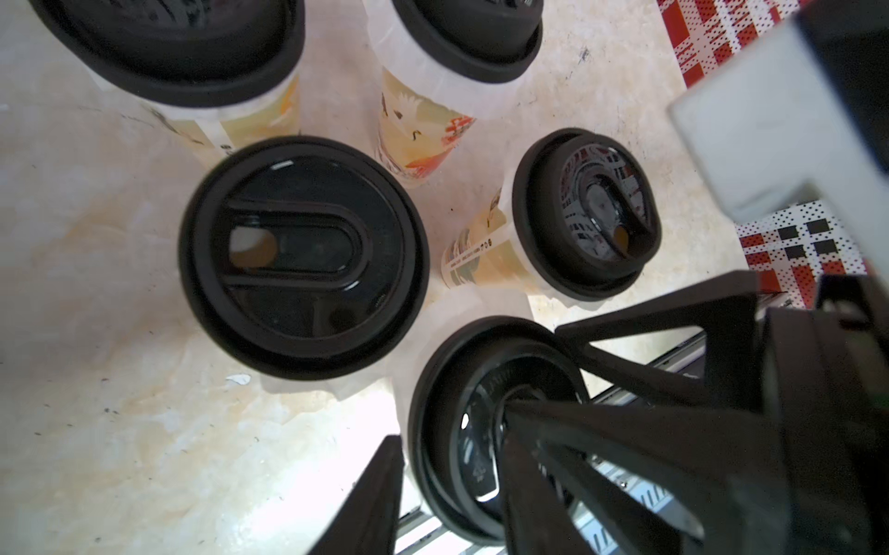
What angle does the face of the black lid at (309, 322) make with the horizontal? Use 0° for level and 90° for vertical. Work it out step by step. Normal (right, down, forward): (0.34, -0.11, -0.93)
Up: (0.32, -0.14, -0.94)
Result: 2 degrees
